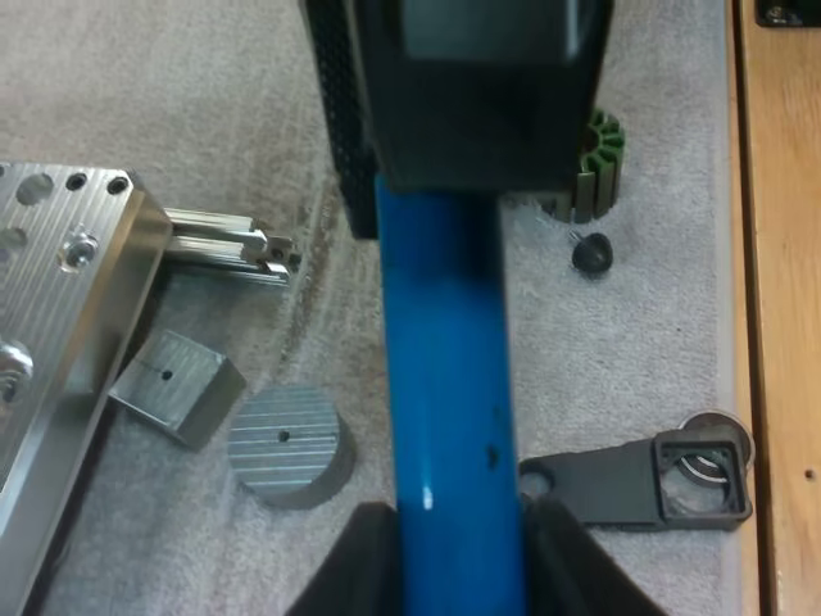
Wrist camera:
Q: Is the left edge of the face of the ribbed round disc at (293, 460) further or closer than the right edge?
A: Further
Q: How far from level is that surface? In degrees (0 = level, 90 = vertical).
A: 0 degrees
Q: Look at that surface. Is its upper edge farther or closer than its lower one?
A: Farther
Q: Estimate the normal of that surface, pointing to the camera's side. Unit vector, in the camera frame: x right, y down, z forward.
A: [-0.16, -0.46, -0.87]
